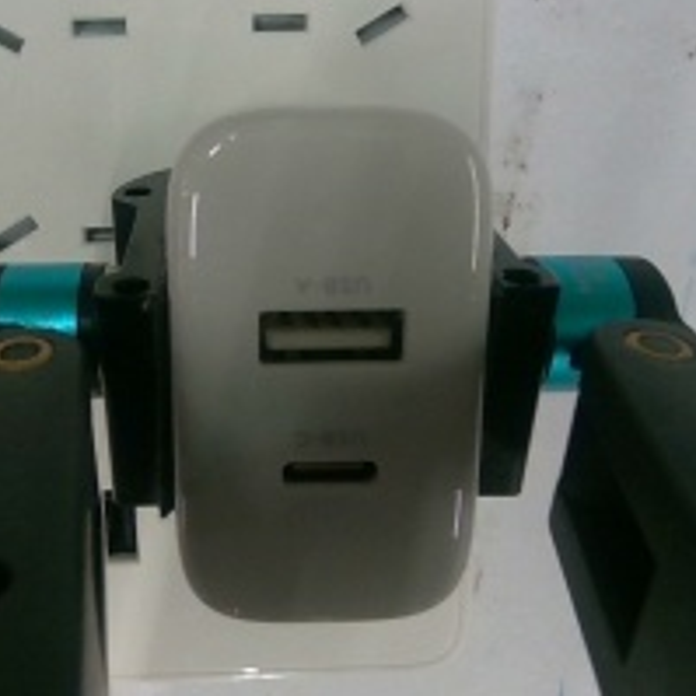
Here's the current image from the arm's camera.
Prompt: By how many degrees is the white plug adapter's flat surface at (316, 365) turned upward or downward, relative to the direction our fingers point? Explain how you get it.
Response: Normal (right, down, forward): (0.12, 0.27, -0.95)
Fingers: (-0.14, -0.40, 0.91)
Result: up by 7°

